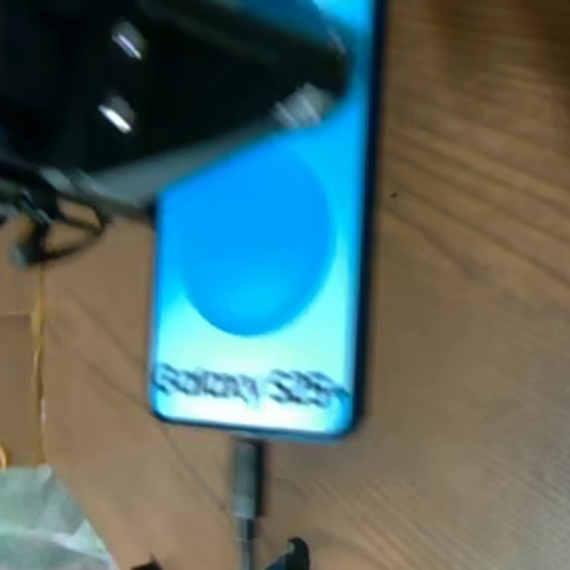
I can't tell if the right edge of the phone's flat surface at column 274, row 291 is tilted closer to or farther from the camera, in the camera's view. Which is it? closer to the camera
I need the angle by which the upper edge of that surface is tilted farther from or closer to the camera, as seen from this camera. 7 deg farther from the camera
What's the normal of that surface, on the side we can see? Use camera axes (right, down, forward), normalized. x=-0.57, y=-0.10, z=-0.81
